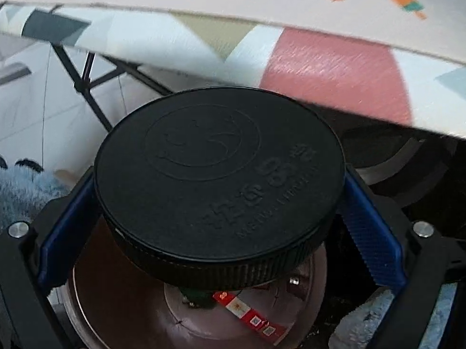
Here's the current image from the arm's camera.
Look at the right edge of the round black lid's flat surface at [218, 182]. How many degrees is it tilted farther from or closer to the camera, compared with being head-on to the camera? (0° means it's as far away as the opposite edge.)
2 degrees closer to the camera

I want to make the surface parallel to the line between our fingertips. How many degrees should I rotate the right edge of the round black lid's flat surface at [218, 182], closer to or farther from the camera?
turn it 2 degrees farther from the camera

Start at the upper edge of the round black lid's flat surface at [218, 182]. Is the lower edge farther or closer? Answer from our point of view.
closer

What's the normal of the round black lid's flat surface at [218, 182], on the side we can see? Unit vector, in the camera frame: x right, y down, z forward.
(0.00, -0.62, -0.79)

